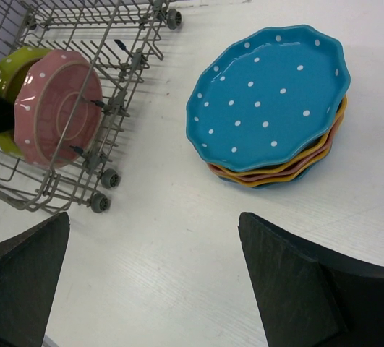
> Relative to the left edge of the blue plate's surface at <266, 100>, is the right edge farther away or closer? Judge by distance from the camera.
Closer.
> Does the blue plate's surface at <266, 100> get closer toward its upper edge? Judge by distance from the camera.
Nope.
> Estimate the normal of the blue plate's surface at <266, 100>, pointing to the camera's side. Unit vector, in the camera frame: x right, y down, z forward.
(-0.53, -0.32, -0.78)
